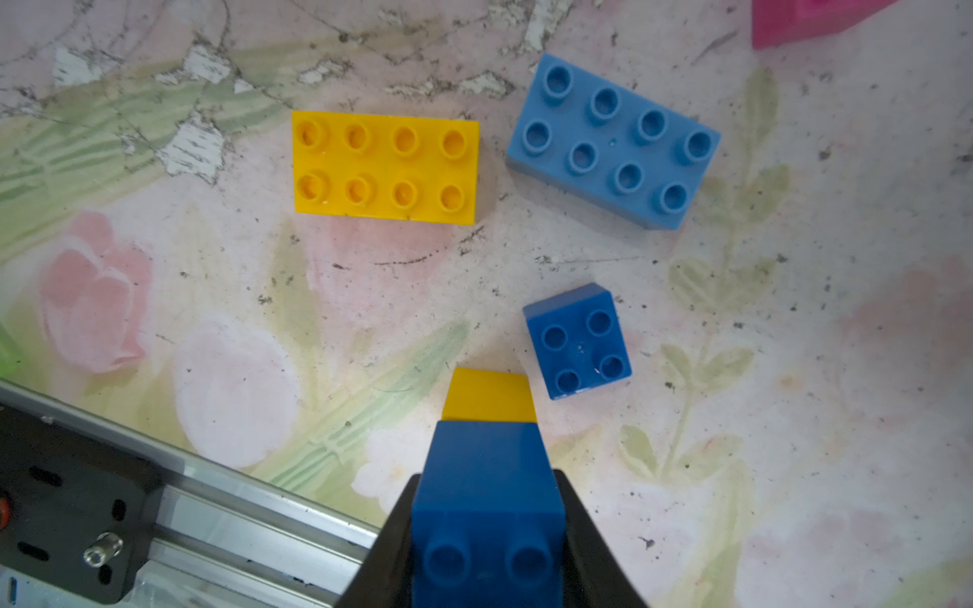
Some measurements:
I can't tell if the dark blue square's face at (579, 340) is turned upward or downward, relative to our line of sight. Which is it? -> Downward.
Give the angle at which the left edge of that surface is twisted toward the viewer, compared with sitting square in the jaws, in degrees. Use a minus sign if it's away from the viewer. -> -1
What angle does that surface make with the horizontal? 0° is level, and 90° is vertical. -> 3°.
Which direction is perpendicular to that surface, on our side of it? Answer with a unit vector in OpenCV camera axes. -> (-0.01, 0.16, -0.99)
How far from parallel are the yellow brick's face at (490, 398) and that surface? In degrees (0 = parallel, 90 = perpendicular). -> 89°.
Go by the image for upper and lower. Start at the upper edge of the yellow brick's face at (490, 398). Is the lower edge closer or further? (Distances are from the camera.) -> Closer.
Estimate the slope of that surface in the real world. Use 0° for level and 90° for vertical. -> 88°.
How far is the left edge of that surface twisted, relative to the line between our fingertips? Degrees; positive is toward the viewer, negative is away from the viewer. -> 3
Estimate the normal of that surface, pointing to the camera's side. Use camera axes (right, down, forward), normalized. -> (0.06, -0.98, -0.17)
